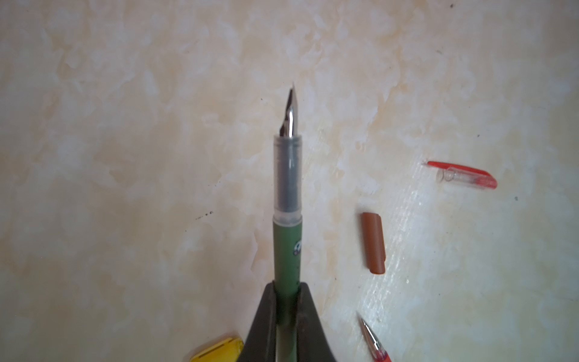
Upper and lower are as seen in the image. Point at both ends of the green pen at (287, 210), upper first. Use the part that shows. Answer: (289, 86) and (285, 361)
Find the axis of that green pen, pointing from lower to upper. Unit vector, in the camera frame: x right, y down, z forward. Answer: [0.01, -0.98, -0.20]
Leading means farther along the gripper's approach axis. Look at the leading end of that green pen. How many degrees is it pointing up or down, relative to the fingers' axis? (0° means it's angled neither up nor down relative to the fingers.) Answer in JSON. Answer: {"direction": "up", "degrees": 74}
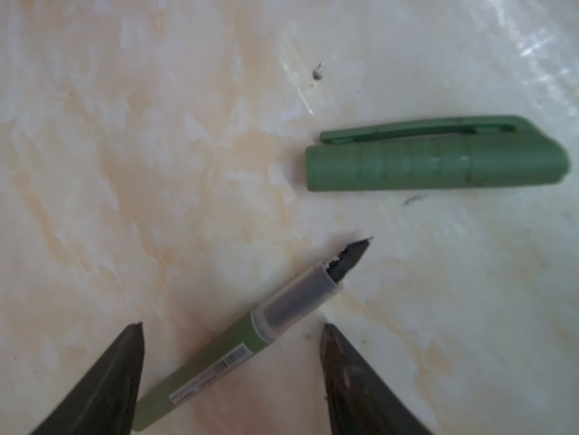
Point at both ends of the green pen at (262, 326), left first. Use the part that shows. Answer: (131, 424) and (372, 242)
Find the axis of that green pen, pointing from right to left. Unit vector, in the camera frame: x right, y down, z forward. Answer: [-0.73, 0.62, 0.27]
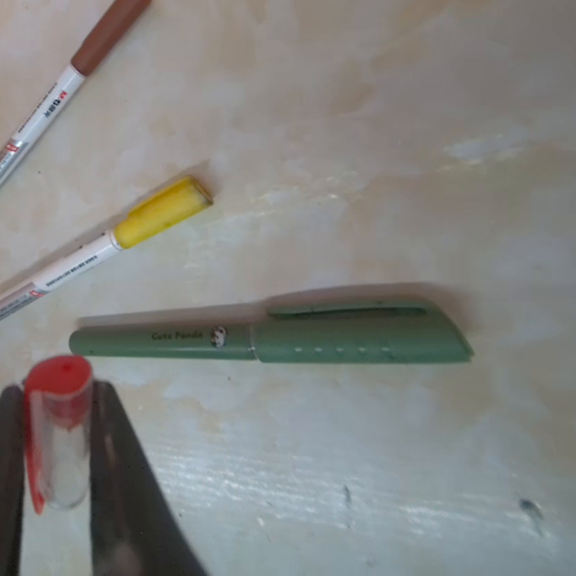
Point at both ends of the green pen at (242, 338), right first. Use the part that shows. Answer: (465, 330) and (69, 345)
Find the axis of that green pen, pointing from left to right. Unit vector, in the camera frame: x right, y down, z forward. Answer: [0.97, -0.15, -0.20]
